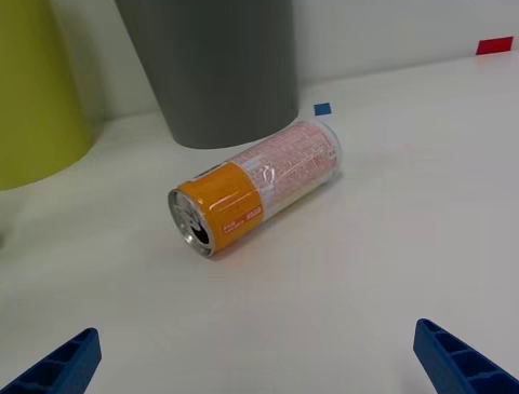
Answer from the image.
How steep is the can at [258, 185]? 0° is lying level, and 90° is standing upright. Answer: 1°
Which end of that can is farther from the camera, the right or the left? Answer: right
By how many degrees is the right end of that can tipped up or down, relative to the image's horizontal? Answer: 32° up
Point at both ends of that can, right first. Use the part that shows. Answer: [336, 137] and [181, 233]
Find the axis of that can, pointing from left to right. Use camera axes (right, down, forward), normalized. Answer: x=0.73, y=-0.47, z=0.49
